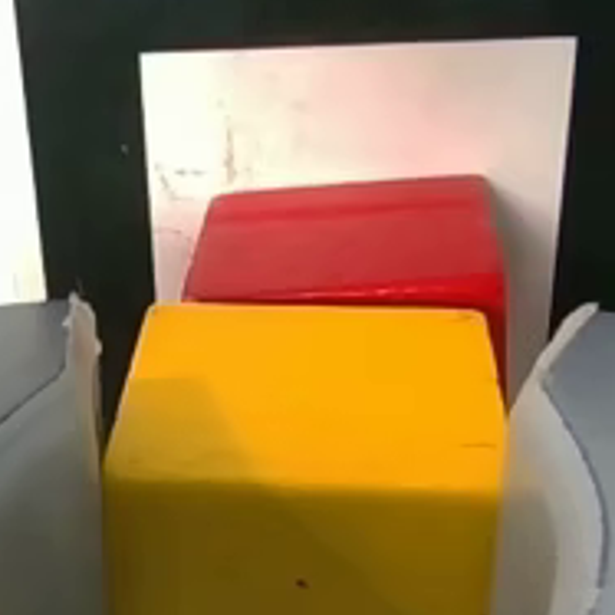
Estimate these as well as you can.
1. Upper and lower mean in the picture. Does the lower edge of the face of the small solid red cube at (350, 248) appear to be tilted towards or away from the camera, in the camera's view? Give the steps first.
Normal (right, down, forward): [-0.04, -0.90, -0.43]
Result: Towards the camera.
